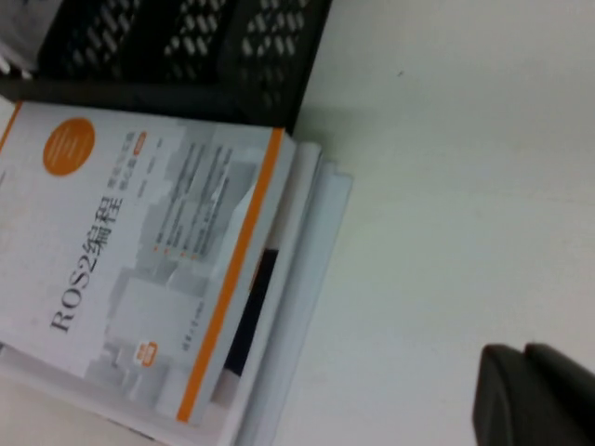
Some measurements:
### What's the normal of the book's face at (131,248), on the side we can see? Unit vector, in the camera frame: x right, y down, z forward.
[-0.39, -0.36, -0.84]

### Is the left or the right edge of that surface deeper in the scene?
The left edge.

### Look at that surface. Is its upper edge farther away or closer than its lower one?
Farther away.

